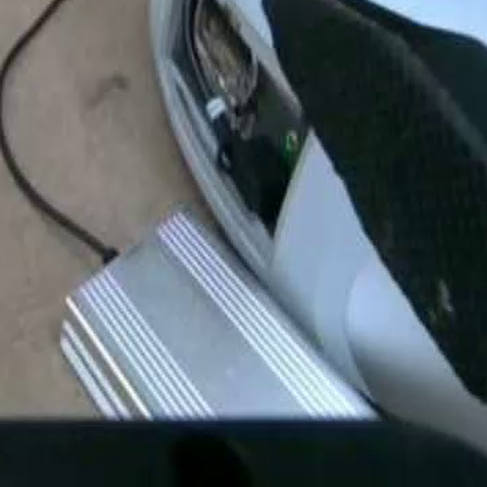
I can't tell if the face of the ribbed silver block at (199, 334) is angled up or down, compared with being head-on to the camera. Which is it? Up.
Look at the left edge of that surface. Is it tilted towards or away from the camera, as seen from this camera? Towards the camera.
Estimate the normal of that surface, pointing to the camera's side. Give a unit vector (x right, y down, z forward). x=0.25, y=-0.65, z=-0.71
